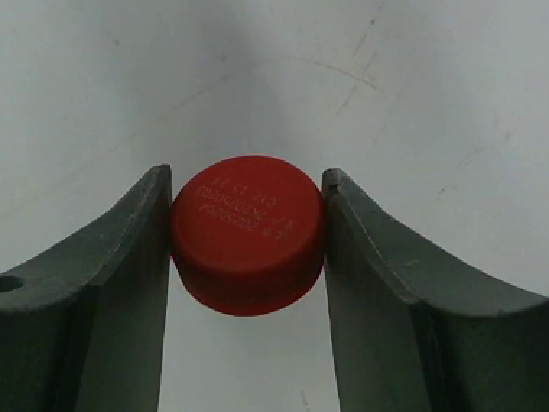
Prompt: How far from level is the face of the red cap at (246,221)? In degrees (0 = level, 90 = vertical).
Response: 38°.

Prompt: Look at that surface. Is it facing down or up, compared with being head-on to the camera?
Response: Up.

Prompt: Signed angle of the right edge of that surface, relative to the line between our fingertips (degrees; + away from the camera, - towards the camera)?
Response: -2

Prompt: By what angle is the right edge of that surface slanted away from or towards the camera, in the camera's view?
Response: 4° towards the camera.

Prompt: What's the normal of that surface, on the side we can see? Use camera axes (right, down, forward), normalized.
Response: (-0.01, -0.51, -0.86)

